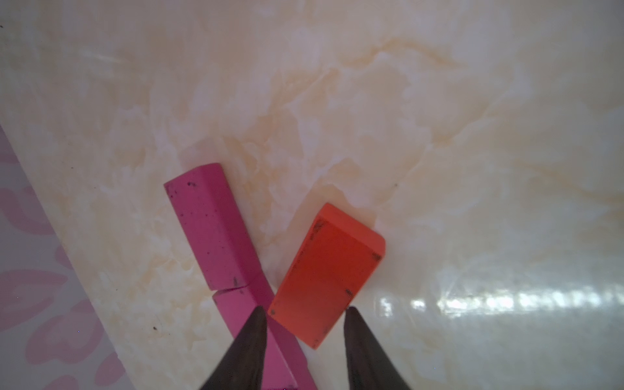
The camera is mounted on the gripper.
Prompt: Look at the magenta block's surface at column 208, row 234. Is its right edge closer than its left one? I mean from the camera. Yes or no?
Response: yes

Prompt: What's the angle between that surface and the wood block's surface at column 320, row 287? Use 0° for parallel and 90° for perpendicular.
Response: 3°

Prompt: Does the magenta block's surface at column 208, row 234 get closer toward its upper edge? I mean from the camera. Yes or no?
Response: yes

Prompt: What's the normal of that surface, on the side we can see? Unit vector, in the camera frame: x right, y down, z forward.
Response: x=-0.32, y=0.28, z=-0.91

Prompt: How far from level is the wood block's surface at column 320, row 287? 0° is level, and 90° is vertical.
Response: 4°

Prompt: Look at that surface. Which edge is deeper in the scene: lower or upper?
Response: lower

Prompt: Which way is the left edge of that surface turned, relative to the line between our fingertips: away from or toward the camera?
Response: away

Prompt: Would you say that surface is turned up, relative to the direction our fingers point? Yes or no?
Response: yes

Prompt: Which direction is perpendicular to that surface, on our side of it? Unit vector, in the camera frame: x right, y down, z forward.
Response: x=-0.27, y=0.25, z=-0.93

